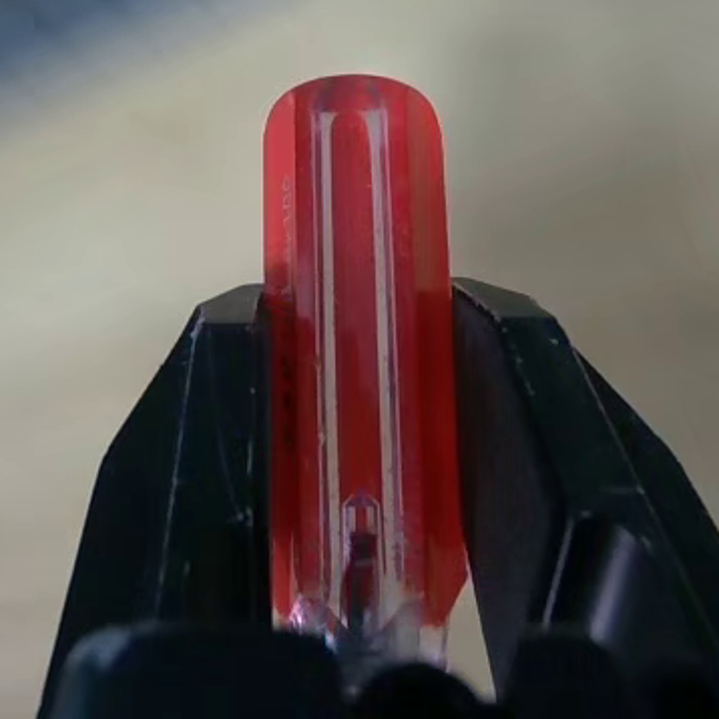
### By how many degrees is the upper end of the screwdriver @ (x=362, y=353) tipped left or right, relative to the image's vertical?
2° left

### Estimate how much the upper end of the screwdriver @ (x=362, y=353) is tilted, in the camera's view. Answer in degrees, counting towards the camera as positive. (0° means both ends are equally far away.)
-8

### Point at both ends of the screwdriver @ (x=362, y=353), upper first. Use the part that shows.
(x=354, y=75) and (x=370, y=657)

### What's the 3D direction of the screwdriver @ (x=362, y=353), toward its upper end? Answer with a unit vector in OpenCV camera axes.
(-0.02, -0.99, 0.11)

